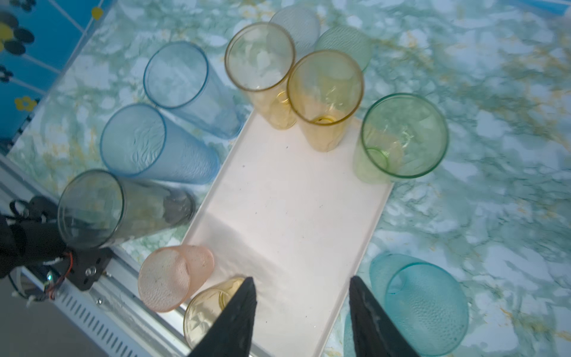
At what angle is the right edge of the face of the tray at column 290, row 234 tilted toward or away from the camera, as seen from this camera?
6 degrees toward
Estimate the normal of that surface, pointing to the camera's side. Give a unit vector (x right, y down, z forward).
(-0.13, -0.18, -0.98)
